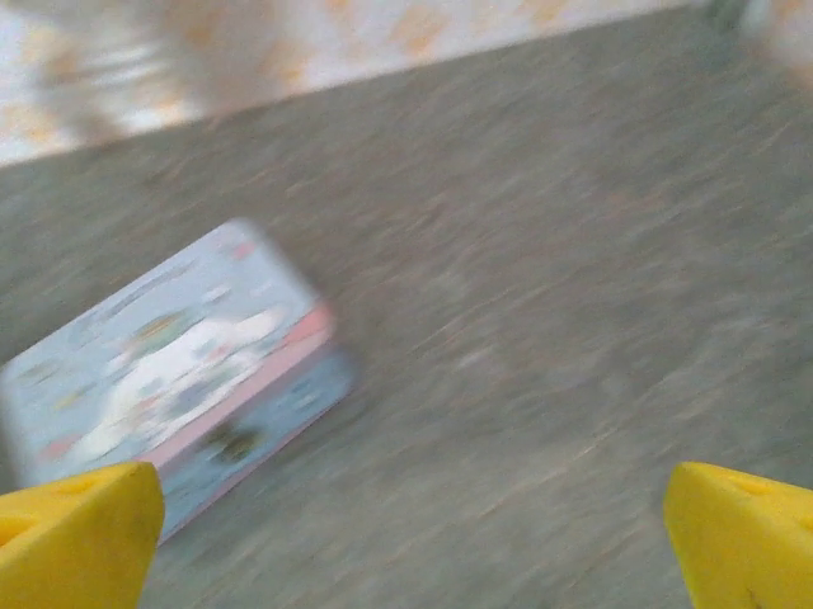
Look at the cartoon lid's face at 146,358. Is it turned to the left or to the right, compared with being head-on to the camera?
left
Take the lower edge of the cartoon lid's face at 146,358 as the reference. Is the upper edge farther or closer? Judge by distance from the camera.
farther
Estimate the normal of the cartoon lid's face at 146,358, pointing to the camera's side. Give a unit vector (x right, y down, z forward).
x=-0.14, y=-0.54, z=-0.83
